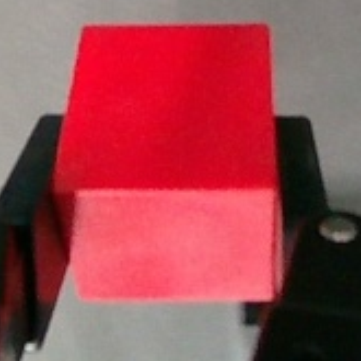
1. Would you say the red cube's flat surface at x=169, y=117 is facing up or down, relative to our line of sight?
Up
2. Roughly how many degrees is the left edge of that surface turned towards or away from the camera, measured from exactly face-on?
5 degrees away
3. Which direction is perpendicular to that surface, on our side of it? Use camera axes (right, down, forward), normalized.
x=-0.06, y=-0.57, z=-0.82
